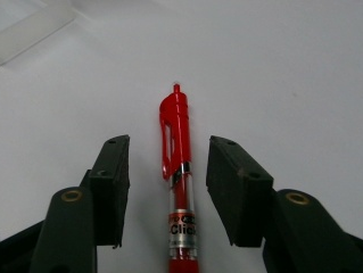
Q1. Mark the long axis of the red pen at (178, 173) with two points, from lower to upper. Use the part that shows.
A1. (186, 272) and (172, 84)

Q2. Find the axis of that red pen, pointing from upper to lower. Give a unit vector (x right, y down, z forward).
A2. [0.08, 0.86, -0.50]

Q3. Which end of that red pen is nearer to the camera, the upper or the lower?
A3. Lower

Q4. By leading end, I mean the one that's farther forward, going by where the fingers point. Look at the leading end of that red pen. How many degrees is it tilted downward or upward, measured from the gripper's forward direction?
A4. Up by 43 degrees

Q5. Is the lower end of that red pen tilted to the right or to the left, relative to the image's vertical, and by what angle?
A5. Right by 4 degrees

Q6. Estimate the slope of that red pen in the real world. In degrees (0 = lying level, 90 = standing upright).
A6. 1 degree

